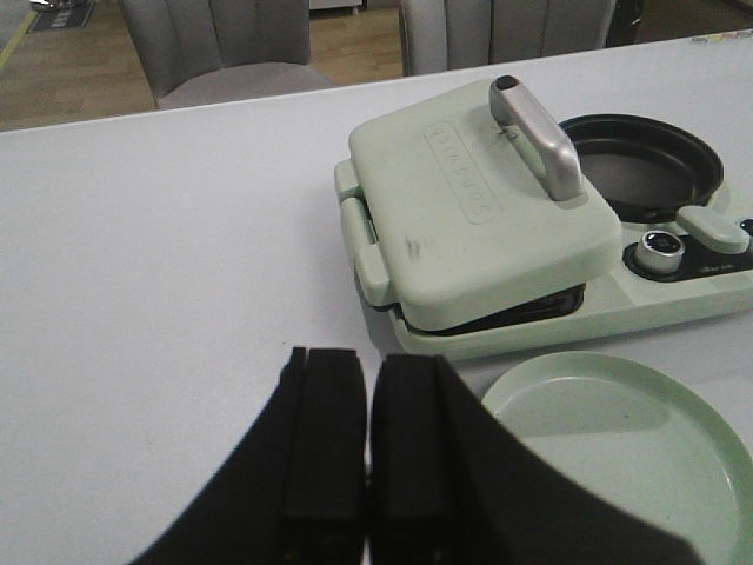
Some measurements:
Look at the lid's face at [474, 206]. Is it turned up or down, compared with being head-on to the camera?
up
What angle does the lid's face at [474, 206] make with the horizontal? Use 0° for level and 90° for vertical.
15 degrees
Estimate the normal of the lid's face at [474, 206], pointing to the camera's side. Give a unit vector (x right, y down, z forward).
(-0.28, -0.63, -0.72)
